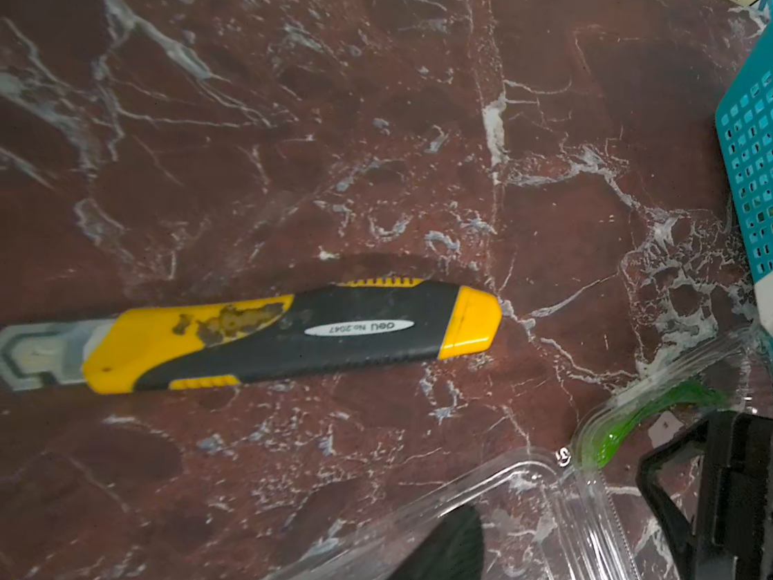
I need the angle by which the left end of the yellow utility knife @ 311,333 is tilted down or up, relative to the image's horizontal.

7 deg down

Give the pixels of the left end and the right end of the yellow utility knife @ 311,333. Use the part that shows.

0,373 and 500,309

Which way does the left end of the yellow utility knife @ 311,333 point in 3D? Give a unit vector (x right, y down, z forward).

(-1.00, 0.08, 0.00)

